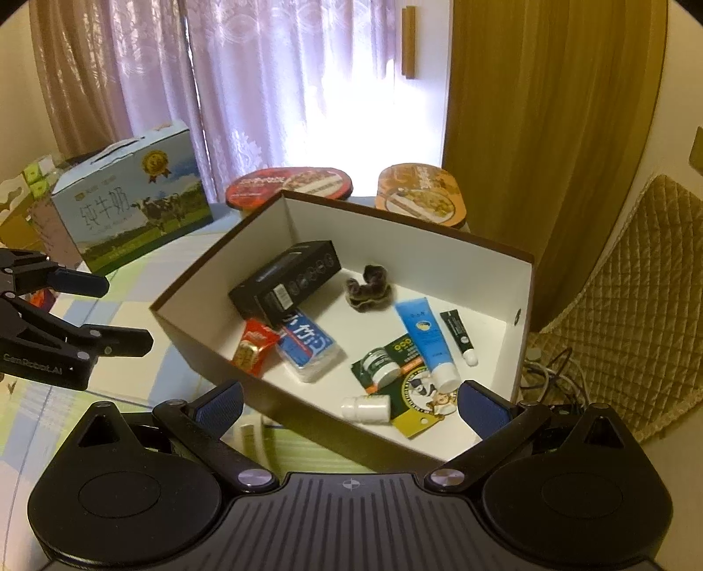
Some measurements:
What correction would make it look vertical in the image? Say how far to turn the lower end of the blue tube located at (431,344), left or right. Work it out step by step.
Ends: lower (453,391); upper (408,297)
Result: turn it 25 deg left

